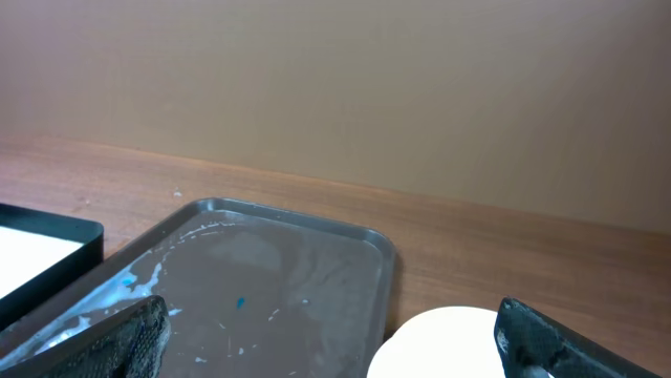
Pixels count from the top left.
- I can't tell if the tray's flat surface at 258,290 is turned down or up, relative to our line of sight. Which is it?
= up
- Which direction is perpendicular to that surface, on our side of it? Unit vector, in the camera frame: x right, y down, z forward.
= [0.09, -0.90, -0.43]
